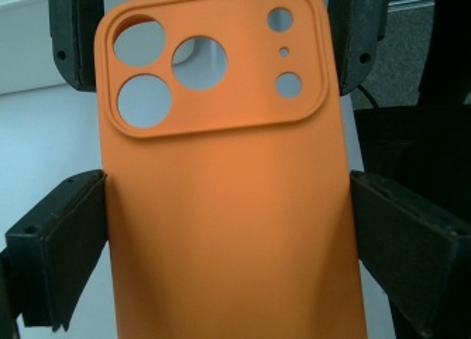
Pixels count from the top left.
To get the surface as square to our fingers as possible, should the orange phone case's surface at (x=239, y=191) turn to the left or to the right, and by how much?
Turn it 5 degrees to the right.
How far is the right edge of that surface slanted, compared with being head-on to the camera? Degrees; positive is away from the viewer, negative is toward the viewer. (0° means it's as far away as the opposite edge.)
4
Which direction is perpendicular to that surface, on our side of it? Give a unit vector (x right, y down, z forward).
x=0.06, y=-0.06, z=-1.00
